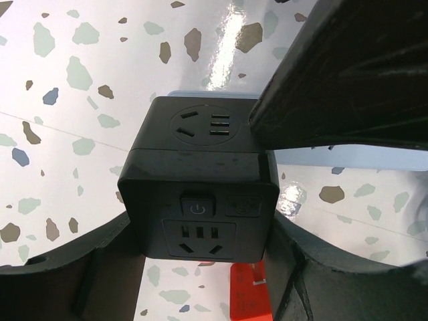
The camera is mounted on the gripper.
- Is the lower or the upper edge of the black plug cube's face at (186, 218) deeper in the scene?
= lower
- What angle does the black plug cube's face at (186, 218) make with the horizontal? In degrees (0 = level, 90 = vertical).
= 29 degrees
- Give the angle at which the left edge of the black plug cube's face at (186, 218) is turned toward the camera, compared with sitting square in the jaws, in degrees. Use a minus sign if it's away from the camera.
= -3
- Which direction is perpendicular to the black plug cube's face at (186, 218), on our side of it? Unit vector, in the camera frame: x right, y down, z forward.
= [-0.06, 0.67, -0.74]
